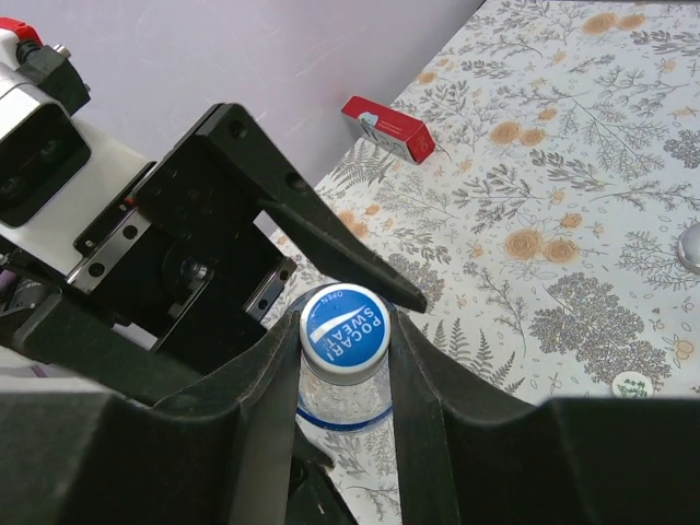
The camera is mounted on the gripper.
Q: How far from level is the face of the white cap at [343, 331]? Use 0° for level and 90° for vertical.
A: 37°
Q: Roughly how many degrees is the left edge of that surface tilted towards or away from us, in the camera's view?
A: towards us by 2°
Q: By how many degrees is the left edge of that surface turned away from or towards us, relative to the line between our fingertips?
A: towards us by 3°
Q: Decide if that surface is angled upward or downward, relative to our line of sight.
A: upward
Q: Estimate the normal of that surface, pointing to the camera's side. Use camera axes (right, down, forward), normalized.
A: [0.04, -0.34, -0.94]
